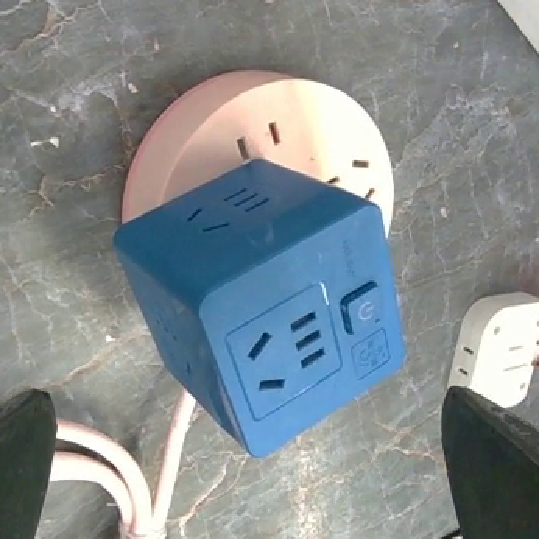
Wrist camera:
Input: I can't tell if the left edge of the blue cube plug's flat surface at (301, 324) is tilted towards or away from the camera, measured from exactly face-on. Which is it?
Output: Towards the camera
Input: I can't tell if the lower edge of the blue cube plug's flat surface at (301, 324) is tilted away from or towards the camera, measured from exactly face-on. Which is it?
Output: Away from the camera
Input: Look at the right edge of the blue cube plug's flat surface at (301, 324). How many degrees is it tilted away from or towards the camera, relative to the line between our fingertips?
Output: Away from the camera by 30 degrees
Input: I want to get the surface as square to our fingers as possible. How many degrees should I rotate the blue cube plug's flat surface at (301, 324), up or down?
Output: Turn it down by 24 degrees
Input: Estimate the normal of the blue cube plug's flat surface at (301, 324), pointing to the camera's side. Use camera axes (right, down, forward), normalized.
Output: [0.53, 0.32, -0.79]
